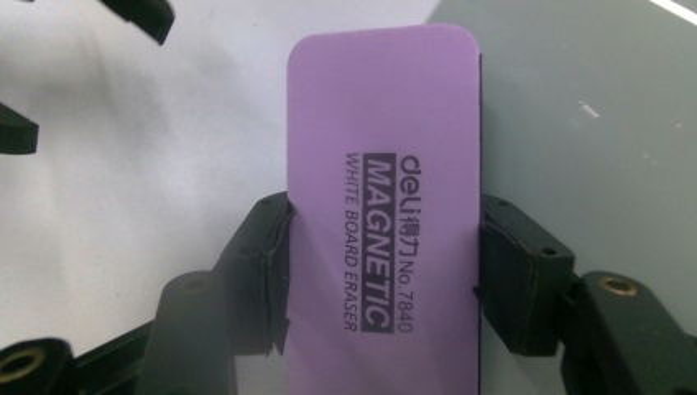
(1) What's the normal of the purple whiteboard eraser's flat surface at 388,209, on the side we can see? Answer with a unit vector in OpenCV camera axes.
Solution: x=-0.20, y=-0.04, z=-0.98
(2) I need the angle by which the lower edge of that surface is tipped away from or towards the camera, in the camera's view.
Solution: 0 degrees.
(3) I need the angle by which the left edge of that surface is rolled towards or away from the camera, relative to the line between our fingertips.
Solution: Away from the camera by 12 degrees.
